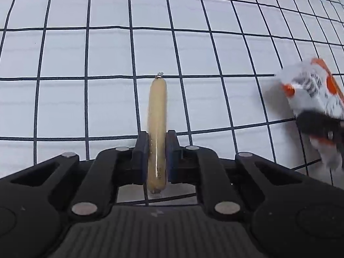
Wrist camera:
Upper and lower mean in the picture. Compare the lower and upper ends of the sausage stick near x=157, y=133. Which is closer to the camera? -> Lower
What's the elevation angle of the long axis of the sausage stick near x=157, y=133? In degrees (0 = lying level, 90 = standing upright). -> 20°
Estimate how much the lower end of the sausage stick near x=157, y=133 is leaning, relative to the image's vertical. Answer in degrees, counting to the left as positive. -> 0
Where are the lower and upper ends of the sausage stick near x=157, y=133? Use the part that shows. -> x=157, y=193 and x=157, y=72
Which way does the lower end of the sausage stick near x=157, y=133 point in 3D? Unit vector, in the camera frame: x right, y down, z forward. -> x=0.04, y=0.84, z=-0.55
